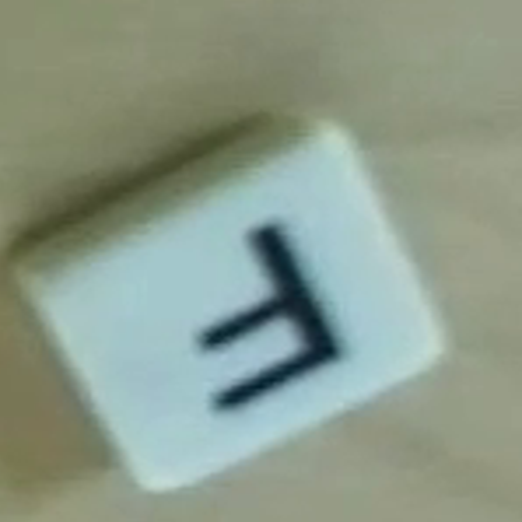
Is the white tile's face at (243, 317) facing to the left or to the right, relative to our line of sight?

right

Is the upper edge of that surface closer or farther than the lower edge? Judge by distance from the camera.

closer

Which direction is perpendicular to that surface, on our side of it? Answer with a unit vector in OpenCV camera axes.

[0.40, 0.41, -0.82]

